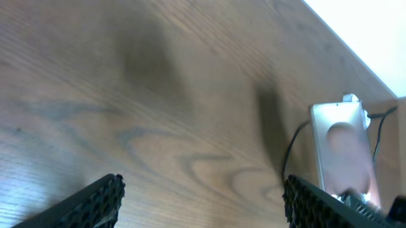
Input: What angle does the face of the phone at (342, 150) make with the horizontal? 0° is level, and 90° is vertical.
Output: 29 deg
